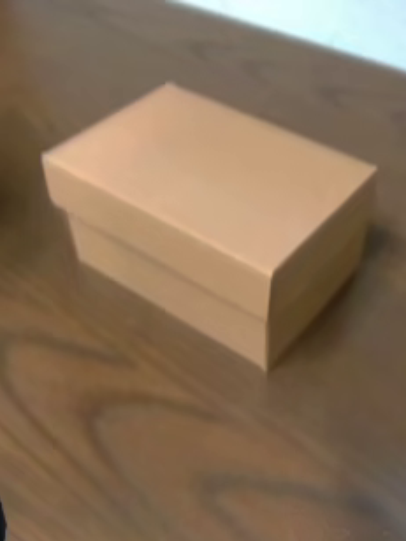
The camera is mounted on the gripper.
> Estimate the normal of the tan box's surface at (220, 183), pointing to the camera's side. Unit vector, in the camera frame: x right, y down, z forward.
(-0.06, -0.70, -0.71)
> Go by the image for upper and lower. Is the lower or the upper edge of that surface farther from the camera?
the upper edge
